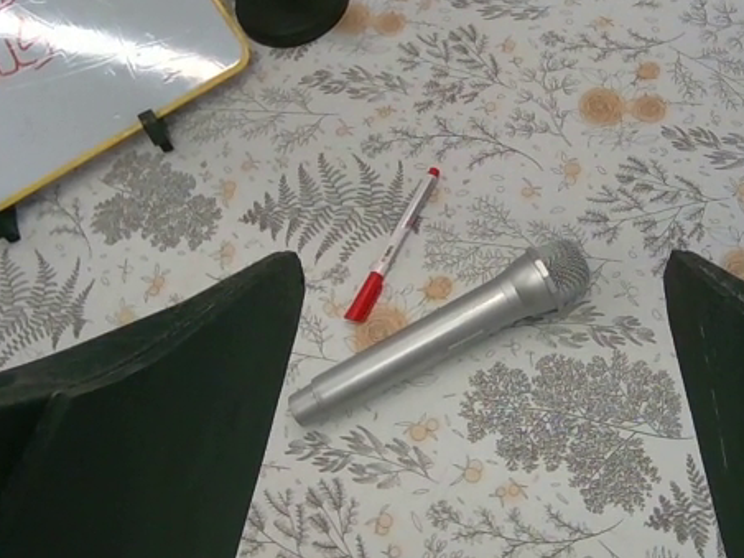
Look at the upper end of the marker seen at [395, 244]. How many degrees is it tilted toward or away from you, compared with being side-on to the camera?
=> Away by 15 degrees
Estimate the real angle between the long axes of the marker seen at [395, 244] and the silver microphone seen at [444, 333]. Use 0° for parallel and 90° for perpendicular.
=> 41 degrees
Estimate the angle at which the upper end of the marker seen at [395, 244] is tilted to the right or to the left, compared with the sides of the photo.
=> Right by 29 degrees
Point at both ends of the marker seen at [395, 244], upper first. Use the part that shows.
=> [436, 168] and [352, 322]
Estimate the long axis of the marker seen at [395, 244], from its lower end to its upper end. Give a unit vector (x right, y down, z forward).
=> [0.46, -0.86, 0.19]
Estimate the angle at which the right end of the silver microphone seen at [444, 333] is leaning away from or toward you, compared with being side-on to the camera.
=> Toward by 8 degrees
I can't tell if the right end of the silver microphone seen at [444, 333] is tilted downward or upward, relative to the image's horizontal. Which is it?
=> Up
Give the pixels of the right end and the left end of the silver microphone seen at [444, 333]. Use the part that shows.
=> [585, 259] and [291, 411]
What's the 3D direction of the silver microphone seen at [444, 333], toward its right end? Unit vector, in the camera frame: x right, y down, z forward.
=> [0.88, -0.44, -0.19]
